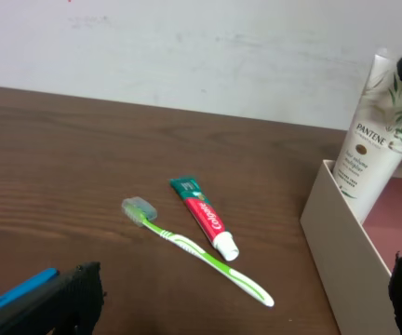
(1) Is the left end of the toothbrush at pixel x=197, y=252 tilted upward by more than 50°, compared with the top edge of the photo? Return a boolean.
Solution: false
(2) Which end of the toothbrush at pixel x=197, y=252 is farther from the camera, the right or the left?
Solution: left
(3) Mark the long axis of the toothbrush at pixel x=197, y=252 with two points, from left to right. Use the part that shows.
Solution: x=121, y=203 and x=275, y=301
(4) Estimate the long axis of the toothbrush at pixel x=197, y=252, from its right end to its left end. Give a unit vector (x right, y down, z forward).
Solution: [-0.79, -0.40, 0.47]
